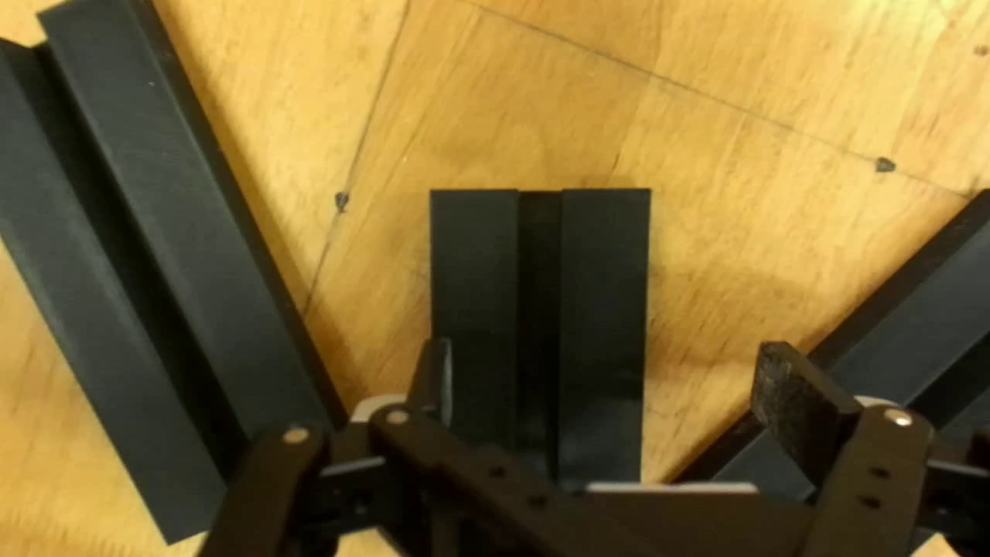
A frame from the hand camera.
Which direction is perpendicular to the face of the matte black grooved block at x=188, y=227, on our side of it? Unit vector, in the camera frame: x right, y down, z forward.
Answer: [0.01, 0.13, -0.99]
